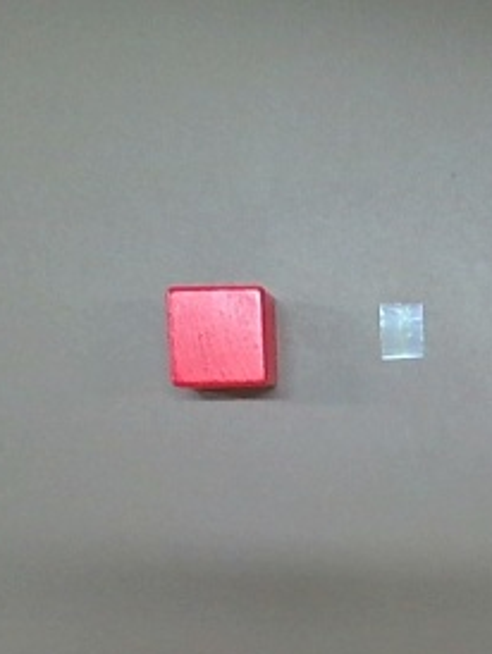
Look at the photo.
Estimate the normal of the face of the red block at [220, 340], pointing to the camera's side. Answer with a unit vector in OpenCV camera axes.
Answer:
x=-0.13, y=0.00, z=-0.99
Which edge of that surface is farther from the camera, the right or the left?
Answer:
The left edge.
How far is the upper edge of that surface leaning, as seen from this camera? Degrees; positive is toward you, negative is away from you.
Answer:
1
